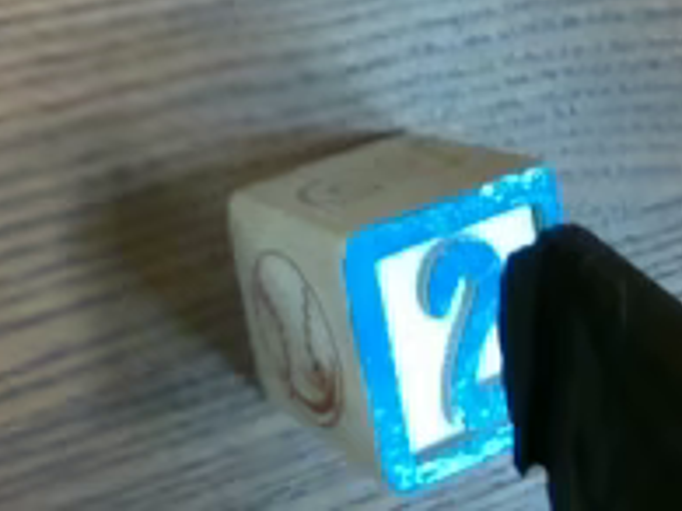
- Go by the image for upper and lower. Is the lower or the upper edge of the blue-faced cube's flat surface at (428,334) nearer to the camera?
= Upper.
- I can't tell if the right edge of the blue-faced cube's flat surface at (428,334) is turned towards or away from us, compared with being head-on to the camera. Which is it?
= Away.
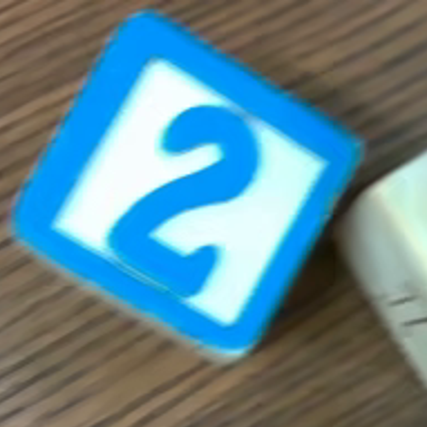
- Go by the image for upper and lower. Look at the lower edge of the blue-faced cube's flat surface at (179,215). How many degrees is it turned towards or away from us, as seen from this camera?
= 12° towards.
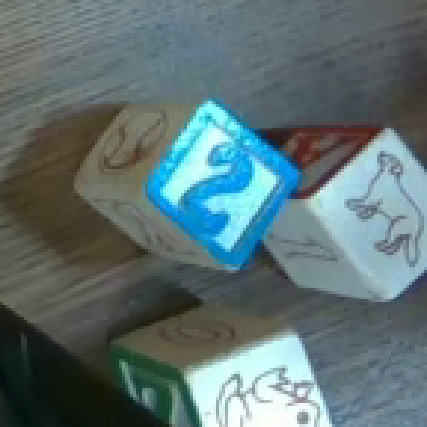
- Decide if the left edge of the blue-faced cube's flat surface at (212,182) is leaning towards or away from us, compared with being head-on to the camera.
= Towards.
